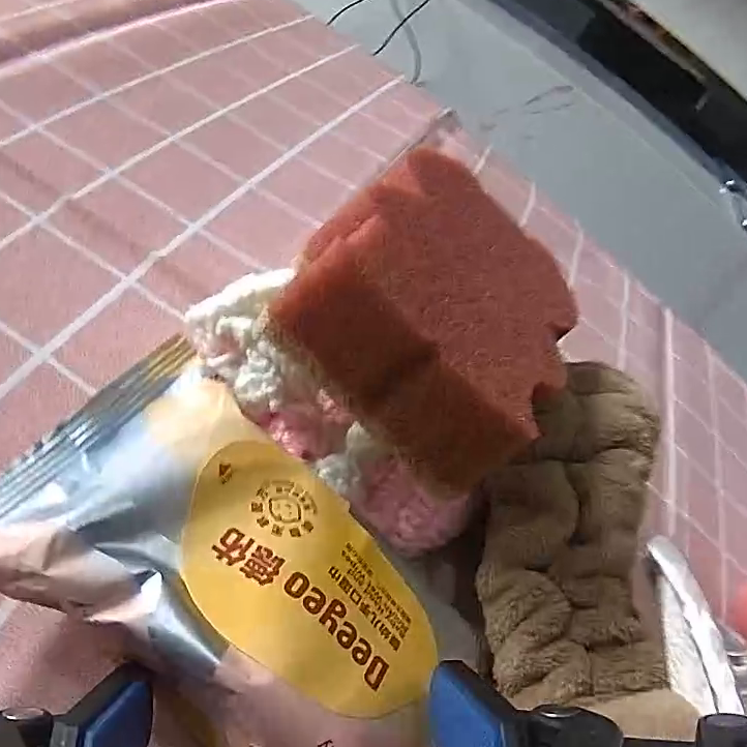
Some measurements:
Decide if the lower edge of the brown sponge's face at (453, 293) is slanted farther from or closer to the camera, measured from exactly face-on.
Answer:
Closer to the camera.
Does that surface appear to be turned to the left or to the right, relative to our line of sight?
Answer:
To the right.
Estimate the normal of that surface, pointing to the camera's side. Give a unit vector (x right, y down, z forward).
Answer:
x=0.62, y=-0.55, z=-0.55
